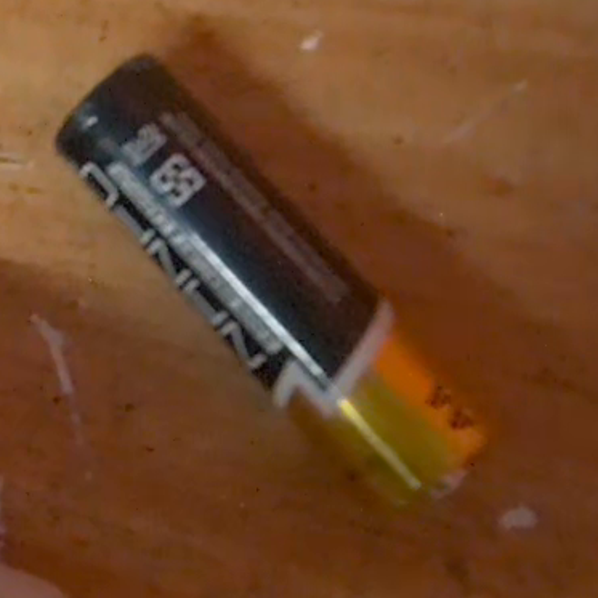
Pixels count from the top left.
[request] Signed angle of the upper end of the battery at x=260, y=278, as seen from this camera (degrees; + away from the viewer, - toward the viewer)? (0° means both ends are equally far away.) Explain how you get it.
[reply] Ends: upper x=95, y=86; lower x=445, y=493
Axis, lower to upper (right, down, forward): [-0.64, -0.77, 0.03]
Result: 3
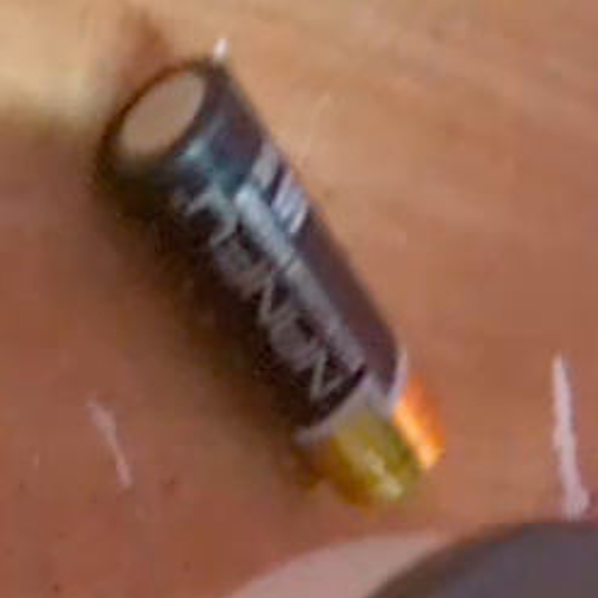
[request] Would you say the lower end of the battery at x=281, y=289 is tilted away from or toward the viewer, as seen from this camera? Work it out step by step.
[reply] Ends: lower x=411, y=492; upper x=147, y=79
Axis, upper to lower (right, down, forward): [0.48, 0.67, 0.56]
Result: away
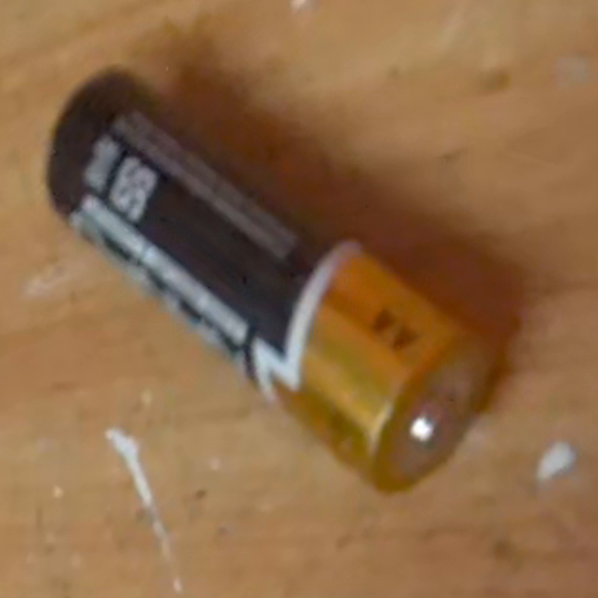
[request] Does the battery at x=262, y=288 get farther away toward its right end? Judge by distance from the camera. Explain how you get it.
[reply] Ends: right x=456, y=442; left x=56, y=125
Axis, left to right (right, down, forward): [0.69, 0.46, -0.56]
Result: nope
